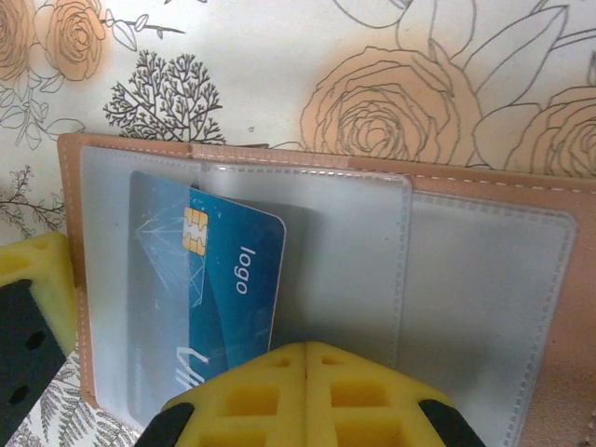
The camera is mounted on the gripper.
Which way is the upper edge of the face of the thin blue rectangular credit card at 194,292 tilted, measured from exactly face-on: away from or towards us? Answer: towards
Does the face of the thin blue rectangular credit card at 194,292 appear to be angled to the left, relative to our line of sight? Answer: yes
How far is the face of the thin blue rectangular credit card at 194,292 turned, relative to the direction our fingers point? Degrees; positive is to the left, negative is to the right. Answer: 30
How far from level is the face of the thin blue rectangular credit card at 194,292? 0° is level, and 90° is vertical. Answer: 4°
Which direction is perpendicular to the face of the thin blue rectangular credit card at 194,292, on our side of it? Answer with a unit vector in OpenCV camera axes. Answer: (-0.48, 0.15, -0.86)
